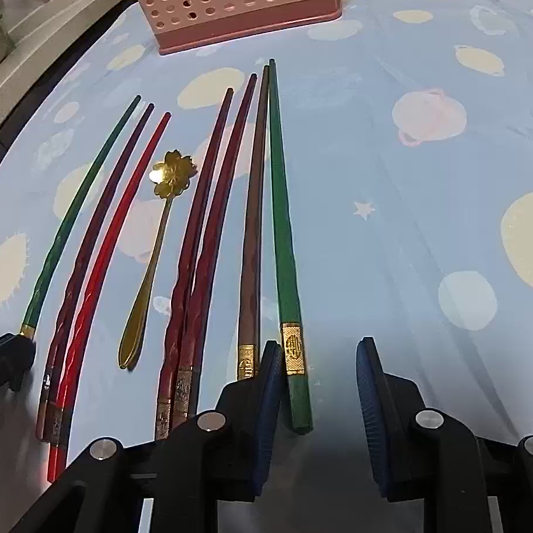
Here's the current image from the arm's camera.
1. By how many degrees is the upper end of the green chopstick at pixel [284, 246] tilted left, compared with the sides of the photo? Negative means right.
5
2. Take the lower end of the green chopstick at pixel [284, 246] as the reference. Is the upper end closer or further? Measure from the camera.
further
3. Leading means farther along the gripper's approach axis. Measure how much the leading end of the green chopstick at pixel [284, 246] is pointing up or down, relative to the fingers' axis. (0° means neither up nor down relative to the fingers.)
45° up
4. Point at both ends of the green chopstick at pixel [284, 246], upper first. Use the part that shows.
[271, 59] and [303, 433]
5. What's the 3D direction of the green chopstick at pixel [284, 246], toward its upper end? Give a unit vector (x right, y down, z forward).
[-0.05, -0.86, 0.51]
